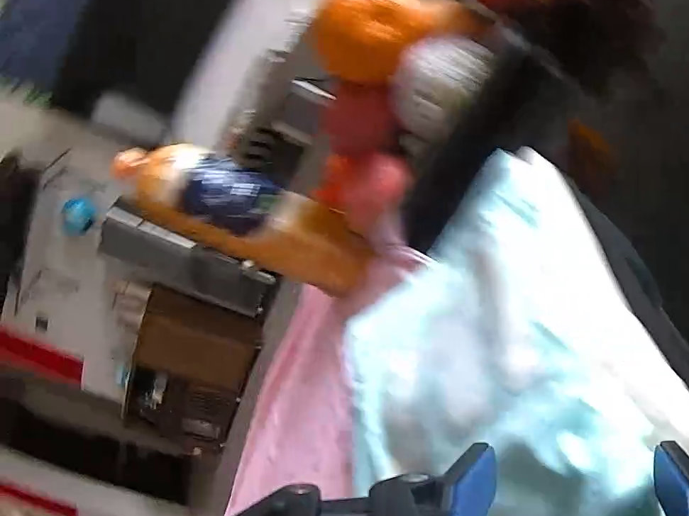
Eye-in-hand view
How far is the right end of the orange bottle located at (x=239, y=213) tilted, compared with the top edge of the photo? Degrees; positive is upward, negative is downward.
-23

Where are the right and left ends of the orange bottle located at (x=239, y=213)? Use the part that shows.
(x=368, y=267) and (x=115, y=159)

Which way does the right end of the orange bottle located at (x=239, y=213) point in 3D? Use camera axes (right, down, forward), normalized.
(0.90, 0.38, 0.21)

